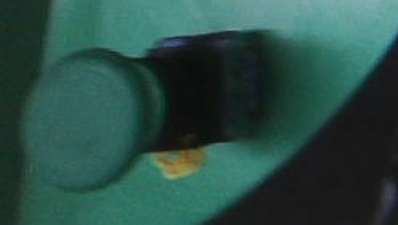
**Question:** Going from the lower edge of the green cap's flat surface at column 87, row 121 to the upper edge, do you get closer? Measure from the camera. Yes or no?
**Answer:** yes

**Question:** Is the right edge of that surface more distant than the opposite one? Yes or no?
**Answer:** no

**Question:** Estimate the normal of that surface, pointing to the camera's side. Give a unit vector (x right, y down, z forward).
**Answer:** x=-0.43, y=0.19, z=-0.88

